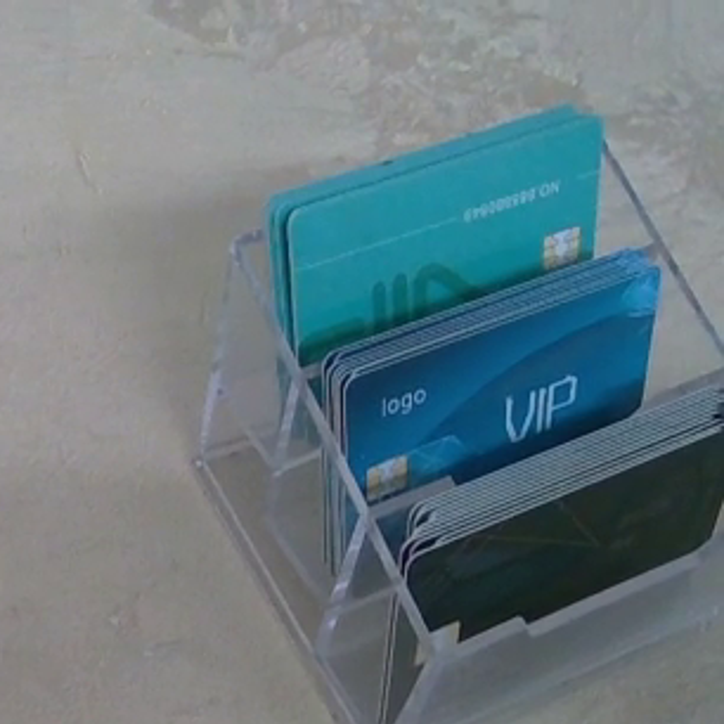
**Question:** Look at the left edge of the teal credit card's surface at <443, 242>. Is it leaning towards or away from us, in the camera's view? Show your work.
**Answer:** Normal (right, down, forward): (0.64, 0.17, -0.75)
Result: towards us

